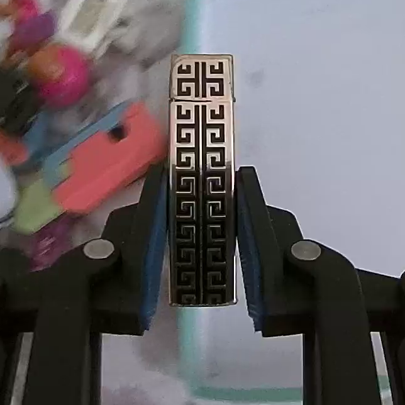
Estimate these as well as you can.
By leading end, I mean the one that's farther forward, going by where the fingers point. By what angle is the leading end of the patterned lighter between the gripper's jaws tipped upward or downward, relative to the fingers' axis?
55° upward
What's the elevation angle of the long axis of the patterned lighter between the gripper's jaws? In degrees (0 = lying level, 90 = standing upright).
8°
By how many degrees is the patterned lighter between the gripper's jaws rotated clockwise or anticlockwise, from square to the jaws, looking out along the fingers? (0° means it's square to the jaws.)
3° anticlockwise
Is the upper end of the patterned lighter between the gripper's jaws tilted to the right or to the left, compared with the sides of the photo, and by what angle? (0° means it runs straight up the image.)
2° to the left
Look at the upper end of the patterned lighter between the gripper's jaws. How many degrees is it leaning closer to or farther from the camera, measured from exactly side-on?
5° farther from the camera
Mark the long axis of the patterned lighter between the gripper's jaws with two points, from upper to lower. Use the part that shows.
x=195, y=54 and x=206, y=306
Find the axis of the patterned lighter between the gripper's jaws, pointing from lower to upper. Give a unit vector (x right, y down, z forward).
[-0.04, -1.00, 0.01]
